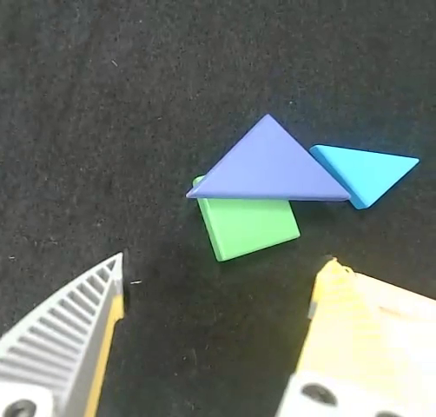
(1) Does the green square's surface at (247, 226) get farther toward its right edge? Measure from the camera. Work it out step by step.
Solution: Normal (right, down, forward): [0.27, -0.11, -0.96]
Result: Yes.
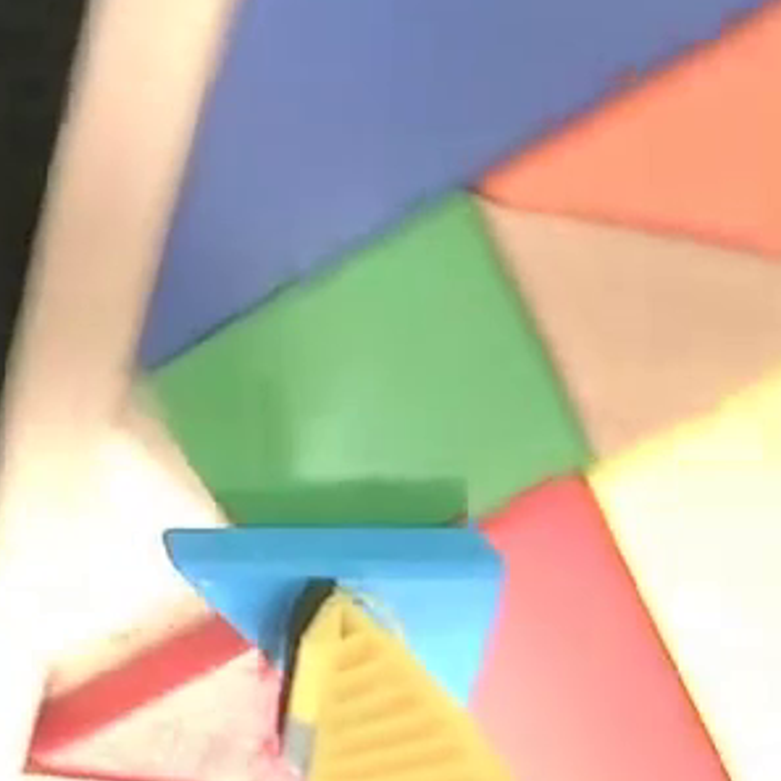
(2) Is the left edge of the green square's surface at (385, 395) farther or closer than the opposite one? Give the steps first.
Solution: Normal (right, down, forward): [0.32, 0.40, -0.86]
Result: Closer.
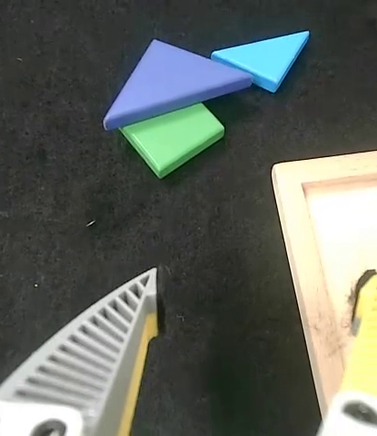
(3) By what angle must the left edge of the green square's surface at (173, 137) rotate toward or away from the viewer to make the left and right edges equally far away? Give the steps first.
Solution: Normal (right, down, forward): [0.00, -0.29, -0.96]
Result: Turn it 2° toward the viewer.
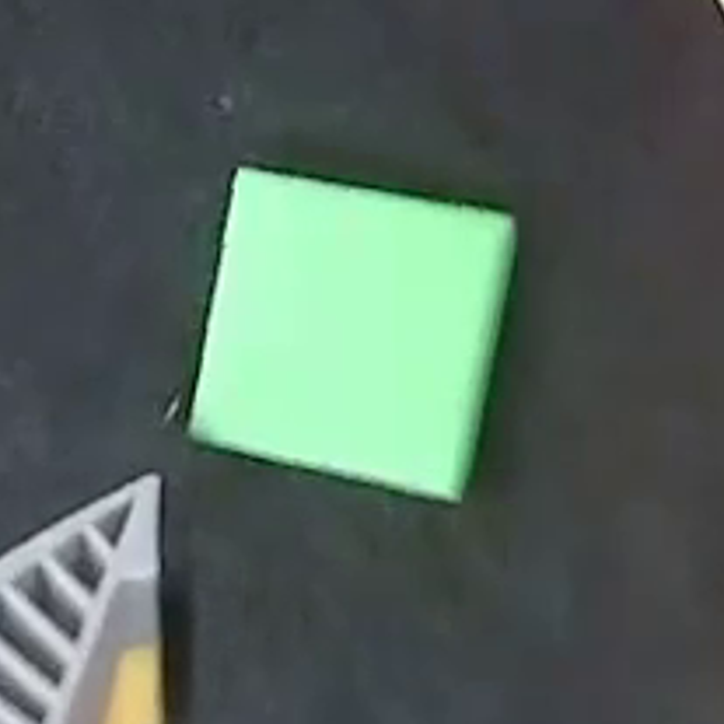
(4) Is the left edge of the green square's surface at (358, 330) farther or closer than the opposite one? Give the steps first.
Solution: Normal (right, down, forward): [-0.21, 0.08, -0.97]
Result: Farther.
